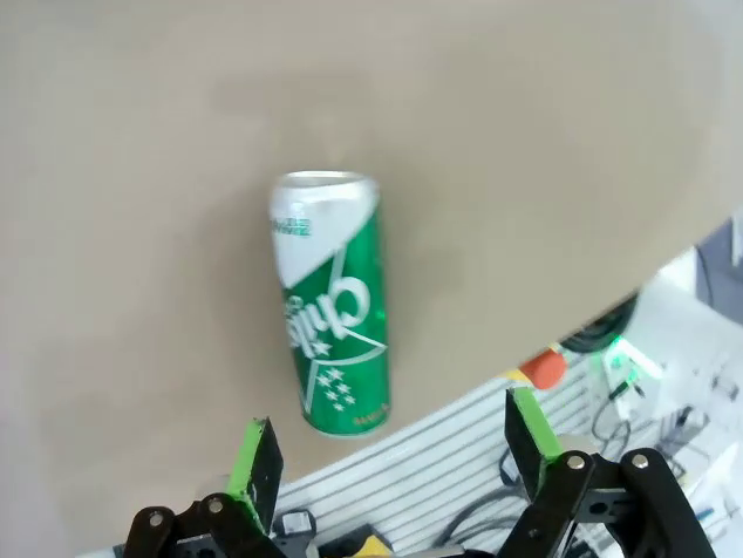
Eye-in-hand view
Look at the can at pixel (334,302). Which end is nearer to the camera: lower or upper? upper
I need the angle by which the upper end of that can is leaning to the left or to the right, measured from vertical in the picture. 7 degrees left
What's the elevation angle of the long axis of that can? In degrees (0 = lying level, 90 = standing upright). 0 degrees
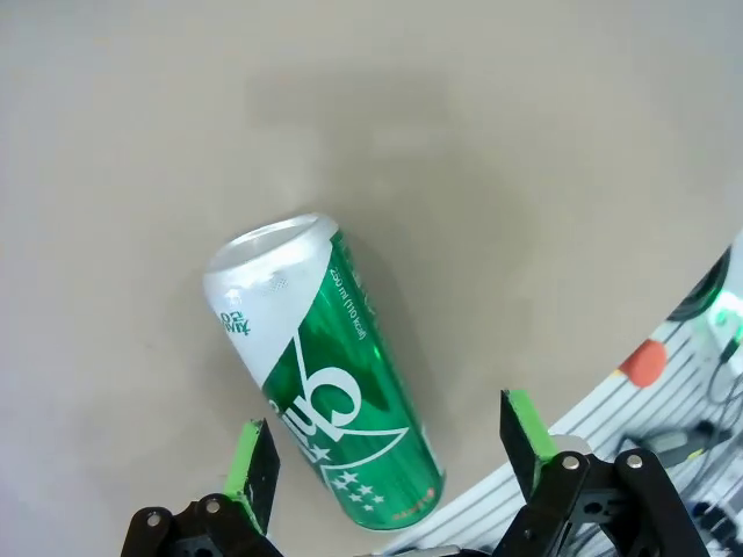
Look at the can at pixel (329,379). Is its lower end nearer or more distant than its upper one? more distant
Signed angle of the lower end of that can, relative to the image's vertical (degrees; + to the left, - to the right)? -27
